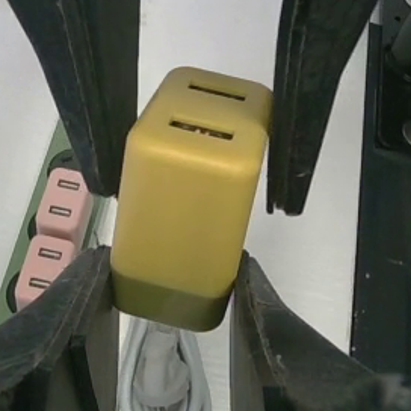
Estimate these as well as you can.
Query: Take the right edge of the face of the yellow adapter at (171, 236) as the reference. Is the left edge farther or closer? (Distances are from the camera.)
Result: Farther.
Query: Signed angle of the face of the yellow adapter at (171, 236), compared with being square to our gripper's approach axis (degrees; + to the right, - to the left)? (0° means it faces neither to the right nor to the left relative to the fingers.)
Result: -11
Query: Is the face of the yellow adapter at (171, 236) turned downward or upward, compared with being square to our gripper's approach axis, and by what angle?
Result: 20 degrees upward.
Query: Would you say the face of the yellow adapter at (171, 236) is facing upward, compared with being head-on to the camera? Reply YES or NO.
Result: NO
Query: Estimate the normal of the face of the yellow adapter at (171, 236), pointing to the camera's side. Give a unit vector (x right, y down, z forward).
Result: x=-0.19, y=0.52, z=-0.83
